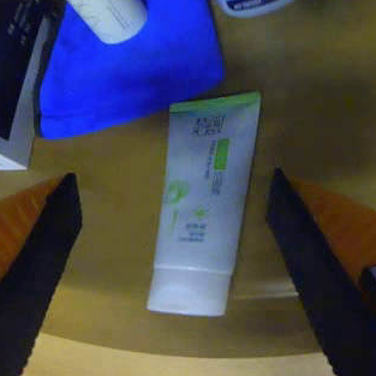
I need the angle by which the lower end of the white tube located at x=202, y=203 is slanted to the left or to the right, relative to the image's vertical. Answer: Left by 7 degrees.
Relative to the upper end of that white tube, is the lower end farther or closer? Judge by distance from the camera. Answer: Closer.
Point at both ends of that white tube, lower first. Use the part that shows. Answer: x=186, y=315 and x=215, y=89
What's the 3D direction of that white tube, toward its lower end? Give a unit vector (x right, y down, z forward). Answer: (-0.11, 0.97, -0.20)
